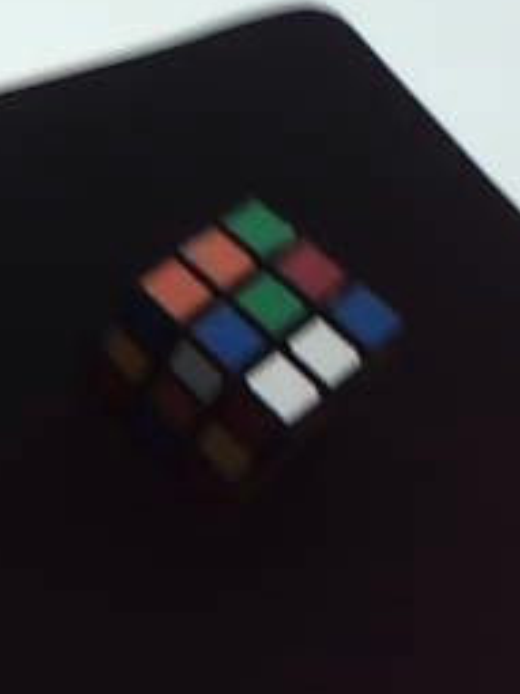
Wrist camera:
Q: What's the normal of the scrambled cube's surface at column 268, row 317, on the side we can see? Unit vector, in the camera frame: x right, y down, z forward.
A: x=0.34, y=-0.49, z=-0.80
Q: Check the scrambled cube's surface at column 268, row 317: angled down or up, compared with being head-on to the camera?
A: Up.
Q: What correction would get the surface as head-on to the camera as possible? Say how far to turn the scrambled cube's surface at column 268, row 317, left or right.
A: Turn it 23 deg left.
